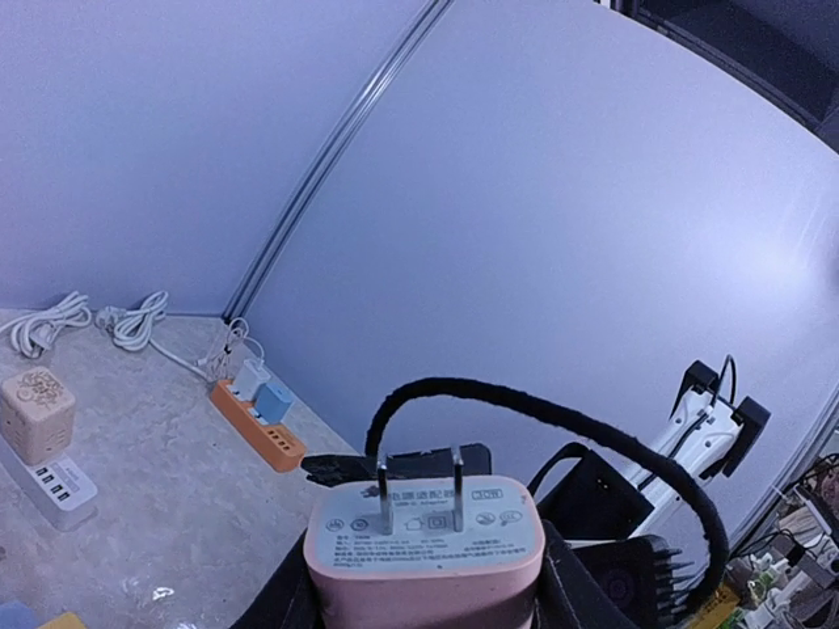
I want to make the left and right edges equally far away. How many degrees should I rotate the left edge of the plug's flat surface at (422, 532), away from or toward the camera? Turn it toward the camera by 2 degrees
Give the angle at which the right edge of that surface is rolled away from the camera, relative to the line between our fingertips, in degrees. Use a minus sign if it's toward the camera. 0
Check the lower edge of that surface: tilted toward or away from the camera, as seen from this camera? Toward
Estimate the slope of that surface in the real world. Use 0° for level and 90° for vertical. 38 degrees
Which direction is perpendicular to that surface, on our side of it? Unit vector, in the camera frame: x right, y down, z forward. [-0.03, -0.89, -0.45]
